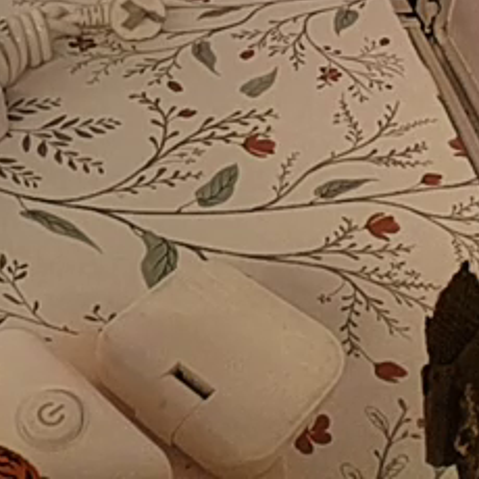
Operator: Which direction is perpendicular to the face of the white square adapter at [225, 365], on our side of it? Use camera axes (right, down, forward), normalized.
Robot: (0.06, -0.64, -0.77)
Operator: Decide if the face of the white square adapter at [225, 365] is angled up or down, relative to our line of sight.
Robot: Up
